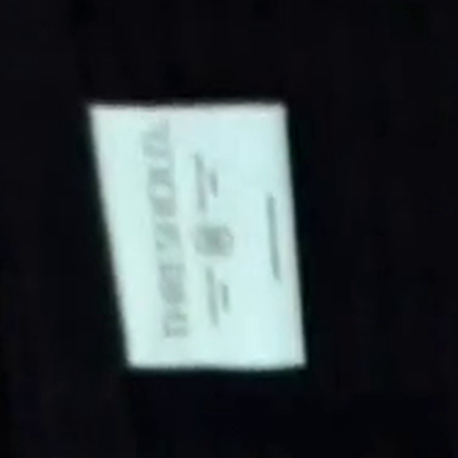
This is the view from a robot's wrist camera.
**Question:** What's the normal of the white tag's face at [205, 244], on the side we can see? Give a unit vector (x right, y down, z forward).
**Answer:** [-0.23, 0.25, -0.94]

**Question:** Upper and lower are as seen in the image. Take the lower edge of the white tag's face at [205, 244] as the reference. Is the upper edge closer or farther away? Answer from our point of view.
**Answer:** Closer.

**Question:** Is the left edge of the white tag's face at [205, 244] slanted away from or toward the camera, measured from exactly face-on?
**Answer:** Away from the camera.

